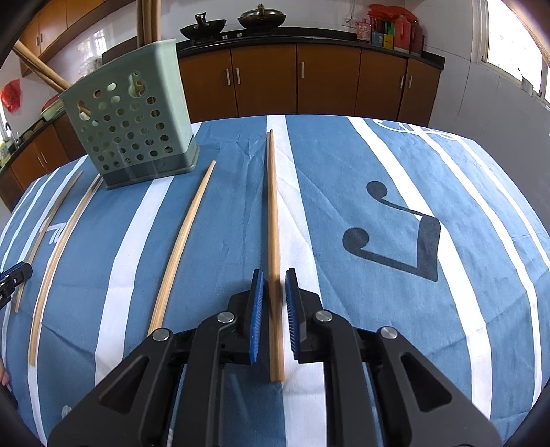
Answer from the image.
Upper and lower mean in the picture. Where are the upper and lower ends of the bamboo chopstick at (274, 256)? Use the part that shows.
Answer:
(271, 129) and (277, 381)
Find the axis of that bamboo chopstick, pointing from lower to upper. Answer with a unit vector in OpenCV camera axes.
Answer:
(-0.02, -0.76, 0.64)
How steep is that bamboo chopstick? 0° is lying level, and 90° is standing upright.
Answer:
0°
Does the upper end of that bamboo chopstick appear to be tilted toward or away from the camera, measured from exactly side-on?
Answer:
Away from the camera
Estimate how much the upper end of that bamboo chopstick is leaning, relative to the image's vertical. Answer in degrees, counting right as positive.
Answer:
-1
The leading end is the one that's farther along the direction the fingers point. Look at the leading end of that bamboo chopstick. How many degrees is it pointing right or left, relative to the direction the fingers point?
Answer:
Left by 2°
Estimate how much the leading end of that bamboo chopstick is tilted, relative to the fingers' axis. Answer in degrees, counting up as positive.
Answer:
35
